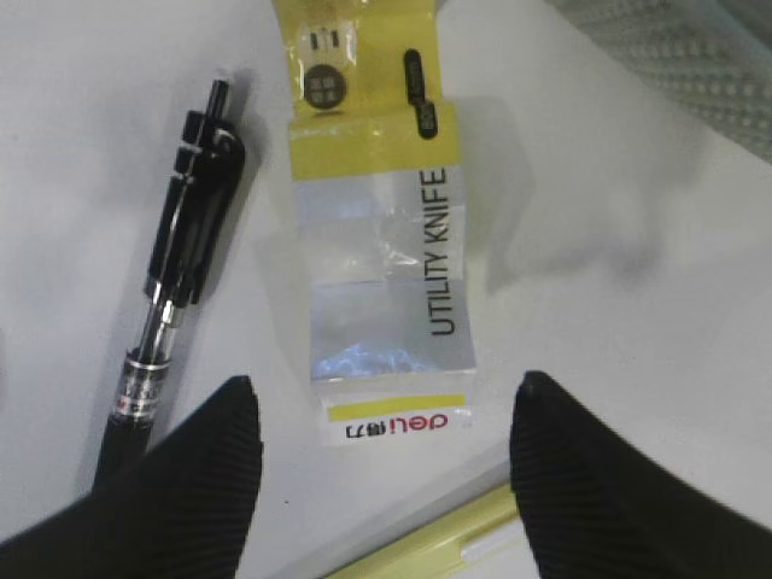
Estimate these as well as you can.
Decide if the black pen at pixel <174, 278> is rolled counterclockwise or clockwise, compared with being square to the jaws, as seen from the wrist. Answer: Clockwise.
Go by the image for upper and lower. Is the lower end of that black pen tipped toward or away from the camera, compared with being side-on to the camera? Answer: Away from the camera.
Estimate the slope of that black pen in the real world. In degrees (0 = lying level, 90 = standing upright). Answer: 1 degree.
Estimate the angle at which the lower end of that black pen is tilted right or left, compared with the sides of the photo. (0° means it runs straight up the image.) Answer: 17 degrees left.
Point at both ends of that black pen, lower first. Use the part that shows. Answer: <111, 488> and <231, 84>
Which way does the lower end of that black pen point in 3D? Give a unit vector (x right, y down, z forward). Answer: [-0.34, 0.92, 0.22]
